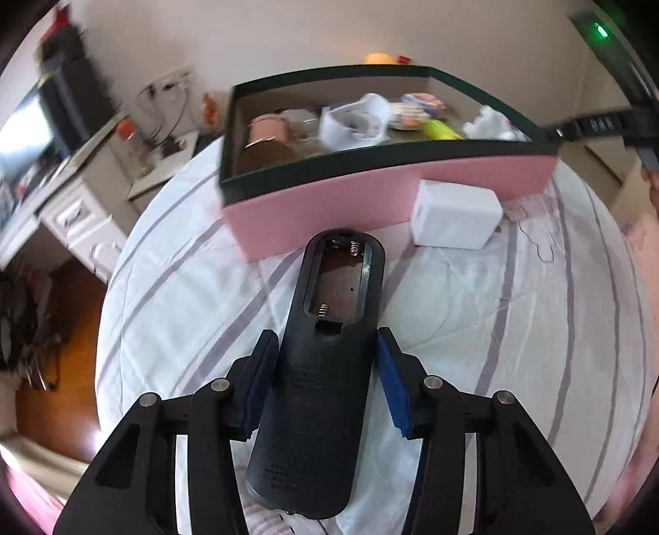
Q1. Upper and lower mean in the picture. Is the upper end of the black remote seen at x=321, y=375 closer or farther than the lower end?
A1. farther

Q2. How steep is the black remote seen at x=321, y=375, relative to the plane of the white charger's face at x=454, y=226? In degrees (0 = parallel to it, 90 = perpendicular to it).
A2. 85 deg

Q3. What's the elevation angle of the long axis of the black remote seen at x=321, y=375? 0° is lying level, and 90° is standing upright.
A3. 0 deg

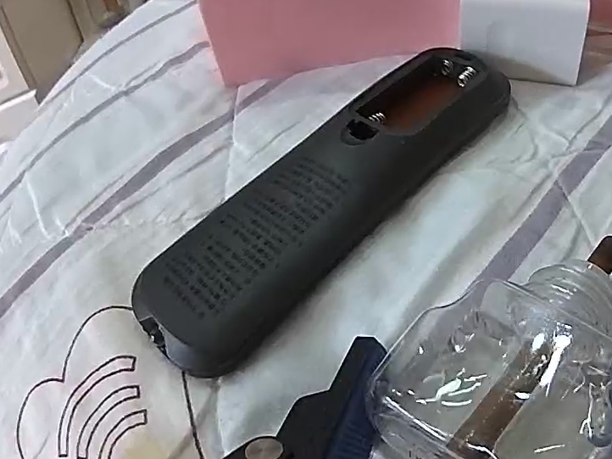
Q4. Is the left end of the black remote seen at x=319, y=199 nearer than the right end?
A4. yes

